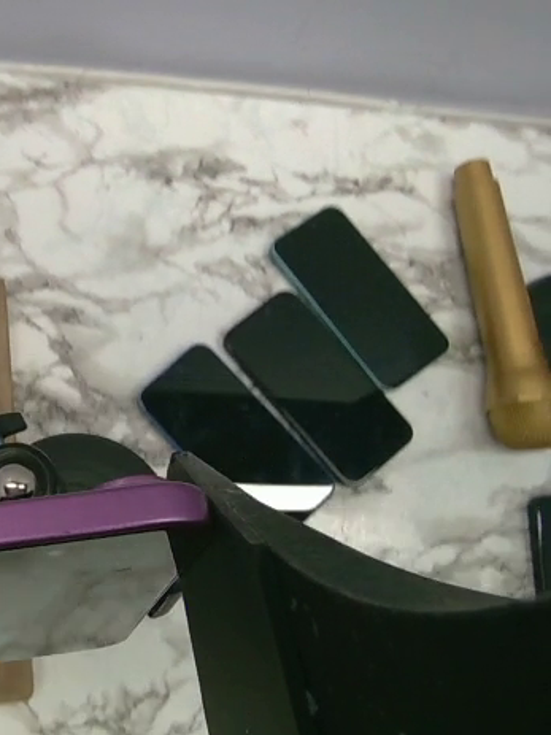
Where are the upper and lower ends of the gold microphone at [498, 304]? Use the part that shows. [473, 160] and [523, 448]
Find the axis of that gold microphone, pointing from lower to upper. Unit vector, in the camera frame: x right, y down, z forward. [-0.05, -0.94, 0.34]
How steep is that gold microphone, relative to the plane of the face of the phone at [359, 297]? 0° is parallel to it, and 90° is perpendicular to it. 5 degrees
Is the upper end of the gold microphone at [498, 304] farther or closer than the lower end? Farther
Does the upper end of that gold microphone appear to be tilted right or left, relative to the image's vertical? Left
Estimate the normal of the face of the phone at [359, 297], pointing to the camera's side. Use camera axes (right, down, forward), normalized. [0.35, -0.25, -0.90]
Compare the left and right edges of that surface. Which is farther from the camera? The right edge
